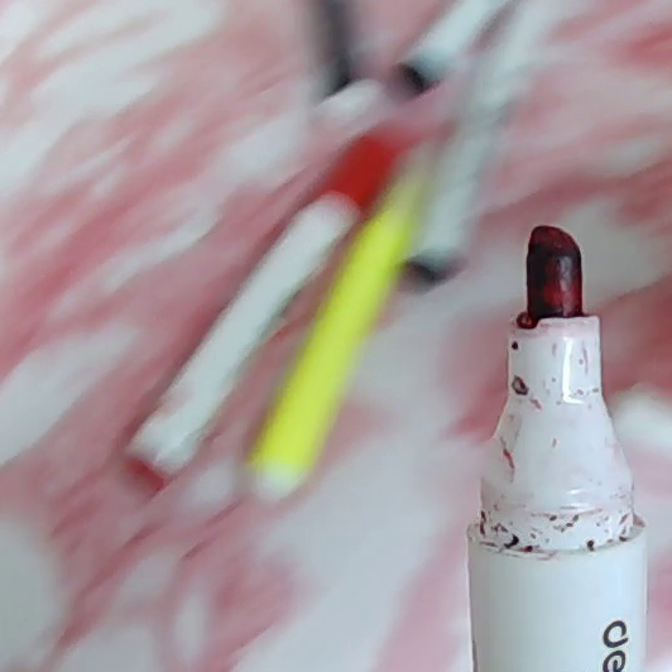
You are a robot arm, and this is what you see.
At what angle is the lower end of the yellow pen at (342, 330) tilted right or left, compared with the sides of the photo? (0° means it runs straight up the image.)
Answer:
left by 24 deg
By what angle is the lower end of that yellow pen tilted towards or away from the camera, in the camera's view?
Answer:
towards the camera by 25 deg
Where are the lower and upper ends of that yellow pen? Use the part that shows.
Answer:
(269, 497) and (421, 164)
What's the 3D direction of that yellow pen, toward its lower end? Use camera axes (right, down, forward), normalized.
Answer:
[-0.39, 0.83, -0.39]
